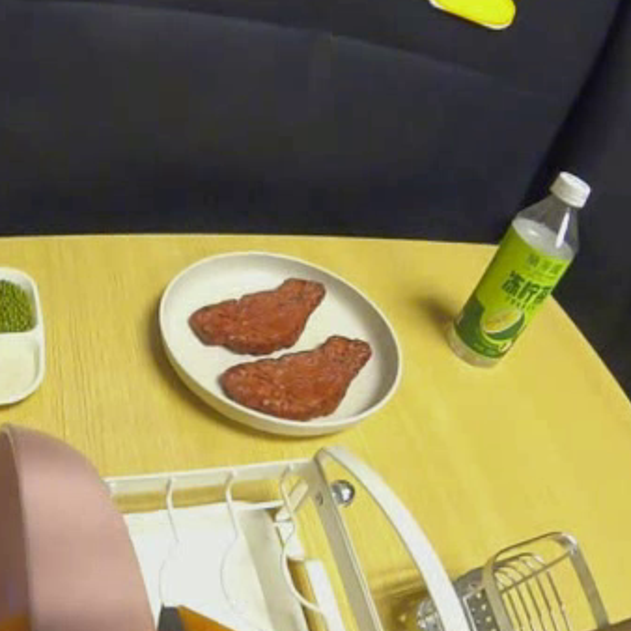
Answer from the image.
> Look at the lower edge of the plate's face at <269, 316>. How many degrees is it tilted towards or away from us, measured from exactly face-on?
45 degrees towards
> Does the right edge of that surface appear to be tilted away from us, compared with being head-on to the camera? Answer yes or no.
yes
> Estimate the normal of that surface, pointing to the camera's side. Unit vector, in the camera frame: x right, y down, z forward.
x=0.30, y=-0.69, z=-0.66
